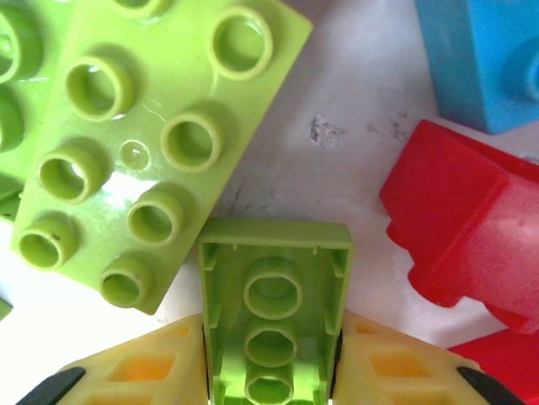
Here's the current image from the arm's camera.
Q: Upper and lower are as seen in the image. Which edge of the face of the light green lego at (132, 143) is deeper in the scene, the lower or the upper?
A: lower
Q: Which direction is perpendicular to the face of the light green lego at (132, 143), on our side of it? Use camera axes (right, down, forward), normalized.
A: [-0.06, 0.41, -0.91]
